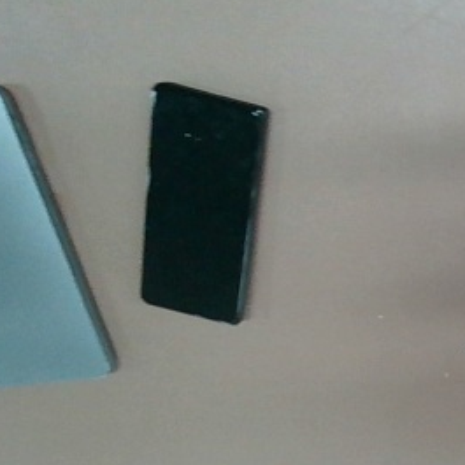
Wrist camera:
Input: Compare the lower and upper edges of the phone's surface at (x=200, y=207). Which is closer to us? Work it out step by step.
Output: Normal (right, down, forward): x=-0.39, y=0.30, z=-0.87
Result: upper
